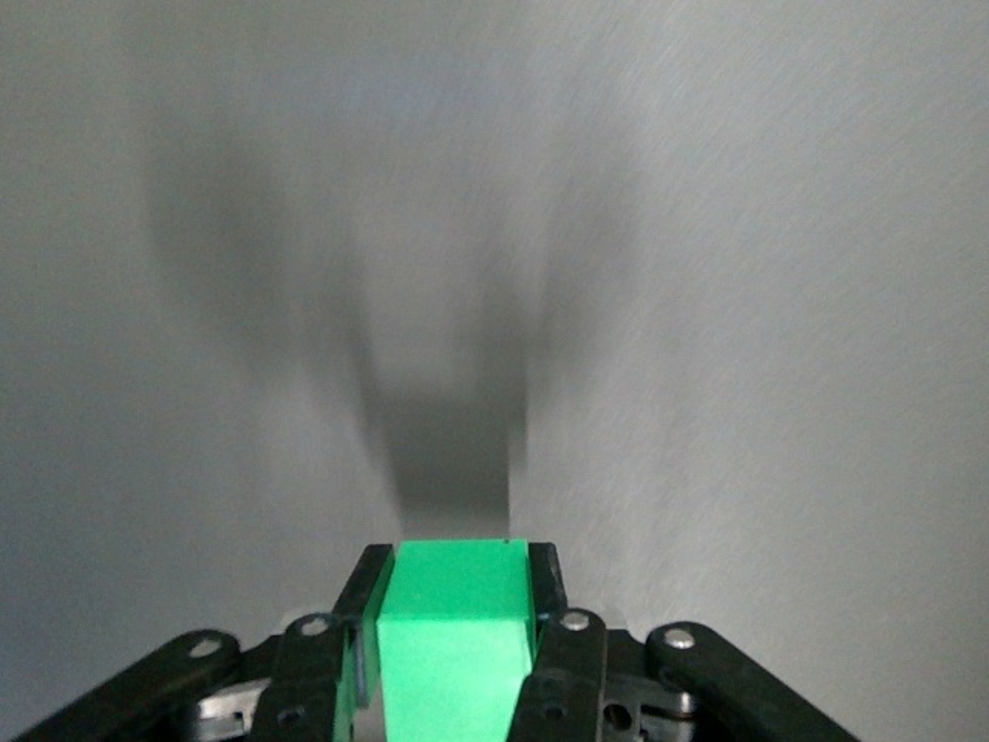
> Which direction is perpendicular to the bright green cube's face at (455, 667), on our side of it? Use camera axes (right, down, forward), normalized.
(-0.05, 0.15, -0.99)
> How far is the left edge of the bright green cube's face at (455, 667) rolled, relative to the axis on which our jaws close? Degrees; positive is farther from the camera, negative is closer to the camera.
2
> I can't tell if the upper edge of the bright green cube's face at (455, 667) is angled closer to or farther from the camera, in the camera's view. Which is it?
closer
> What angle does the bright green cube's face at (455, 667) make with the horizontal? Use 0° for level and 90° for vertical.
6°
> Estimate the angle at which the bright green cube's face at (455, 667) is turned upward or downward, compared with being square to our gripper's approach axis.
4° down
